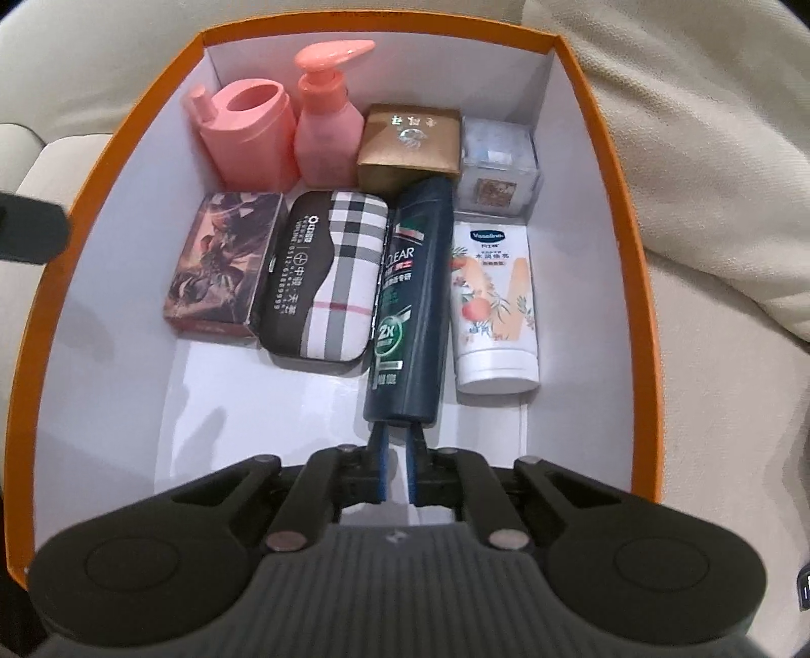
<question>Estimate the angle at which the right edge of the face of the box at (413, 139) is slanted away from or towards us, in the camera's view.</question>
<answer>2° away</answer>
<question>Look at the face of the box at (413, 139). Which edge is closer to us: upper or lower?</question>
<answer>lower</answer>
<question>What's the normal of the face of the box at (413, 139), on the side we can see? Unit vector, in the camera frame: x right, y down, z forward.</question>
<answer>(0.01, -0.34, -0.94)</answer>
